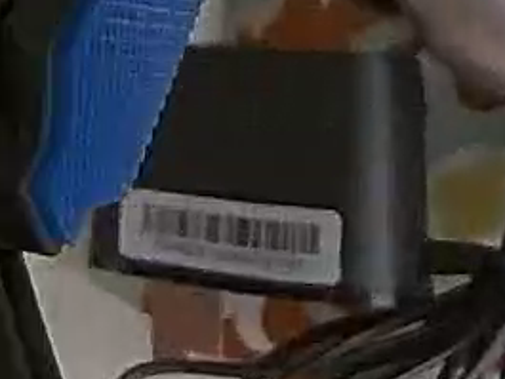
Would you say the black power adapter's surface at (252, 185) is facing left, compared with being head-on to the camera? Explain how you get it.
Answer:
Normal (right, down, forward): x=-0.42, y=-0.05, z=-0.91
Result: Yes
